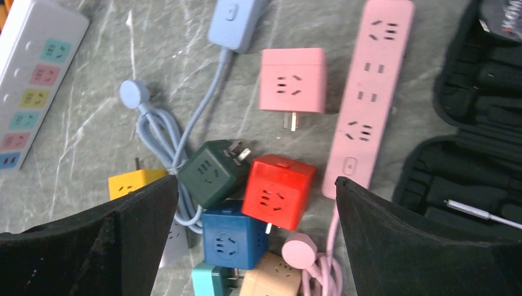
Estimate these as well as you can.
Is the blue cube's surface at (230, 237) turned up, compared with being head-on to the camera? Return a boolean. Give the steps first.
Normal (right, down, forward): x=-0.32, y=0.09, z=-0.94
Result: false
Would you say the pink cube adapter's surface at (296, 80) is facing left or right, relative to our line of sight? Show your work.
Normal (right, down, forward): x=-0.32, y=0.06, z=-0.95
Result: left
